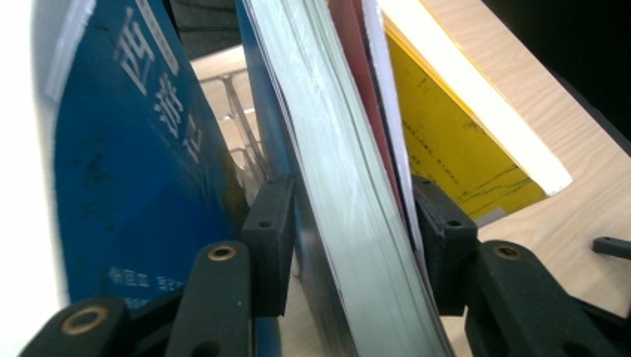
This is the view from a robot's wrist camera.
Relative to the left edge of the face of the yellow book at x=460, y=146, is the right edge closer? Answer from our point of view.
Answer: Yep
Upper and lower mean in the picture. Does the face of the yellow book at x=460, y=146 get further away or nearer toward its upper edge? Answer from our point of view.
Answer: Nearer
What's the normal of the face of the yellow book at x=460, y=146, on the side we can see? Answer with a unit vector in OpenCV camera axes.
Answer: [-0.78, 0.47, -0.42]
